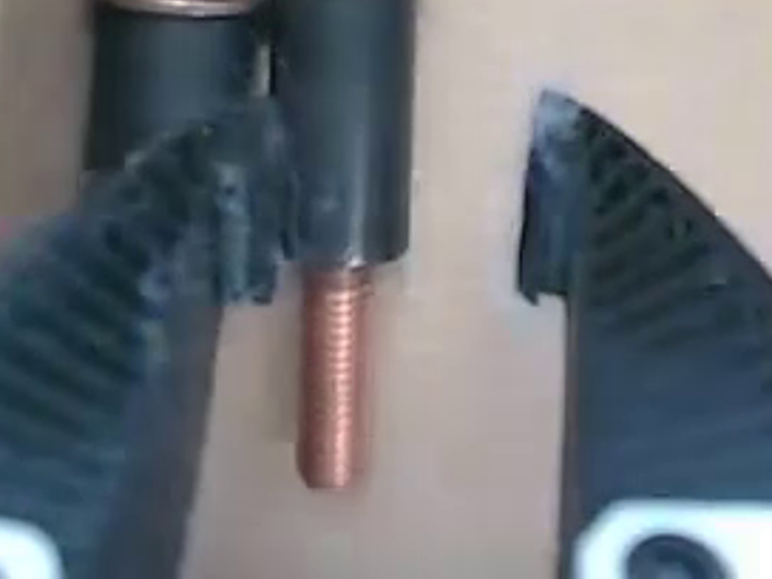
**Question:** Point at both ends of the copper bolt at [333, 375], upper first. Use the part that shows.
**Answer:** [333, 267] and [332, 489]

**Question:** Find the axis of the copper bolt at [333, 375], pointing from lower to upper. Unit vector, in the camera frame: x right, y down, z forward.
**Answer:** x=0.01, y=-0.91, z=-0.42

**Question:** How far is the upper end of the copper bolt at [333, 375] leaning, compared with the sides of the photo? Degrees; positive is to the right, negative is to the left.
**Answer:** 0

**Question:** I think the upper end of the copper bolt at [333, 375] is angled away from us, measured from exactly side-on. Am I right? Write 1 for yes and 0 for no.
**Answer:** 0

